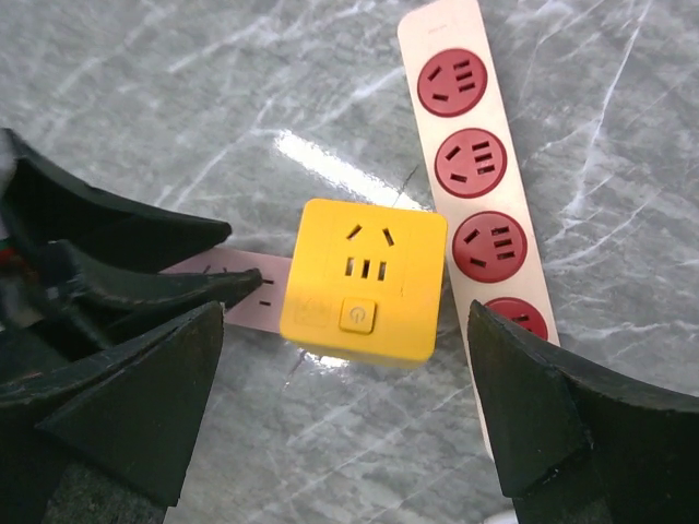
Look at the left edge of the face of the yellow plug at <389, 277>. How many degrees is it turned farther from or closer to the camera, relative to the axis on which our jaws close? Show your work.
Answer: Normal (right, down, forward): (-0.08, -0.28, -0.96)
Line between the fingertips: (1.00, 0.00, -0.03)
Result: 3 deg farther
